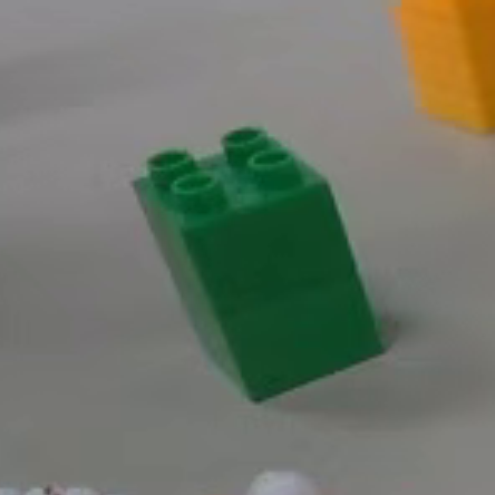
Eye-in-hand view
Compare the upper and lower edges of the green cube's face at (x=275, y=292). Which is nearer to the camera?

upper

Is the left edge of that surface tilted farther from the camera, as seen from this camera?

no

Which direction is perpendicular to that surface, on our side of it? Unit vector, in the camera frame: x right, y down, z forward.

x=0.24, y=0.24, z=-0.94

